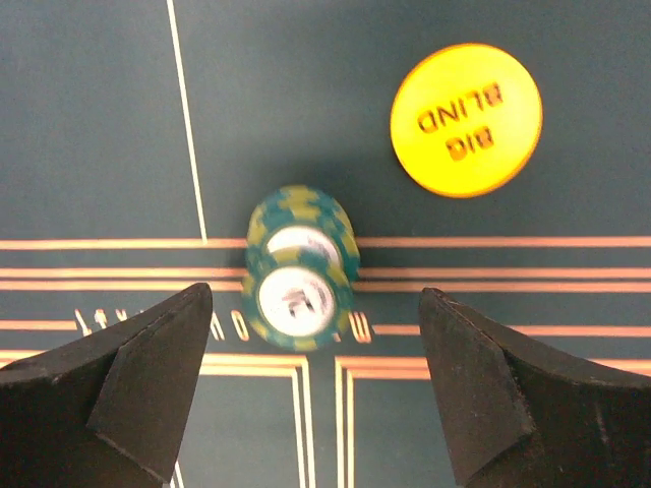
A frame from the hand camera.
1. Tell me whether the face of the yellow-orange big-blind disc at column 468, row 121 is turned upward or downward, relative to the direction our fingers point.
upward
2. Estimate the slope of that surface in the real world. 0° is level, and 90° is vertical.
1 deg
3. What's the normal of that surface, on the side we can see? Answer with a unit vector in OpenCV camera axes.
x=-0.07, y=0.35, z=-0.93
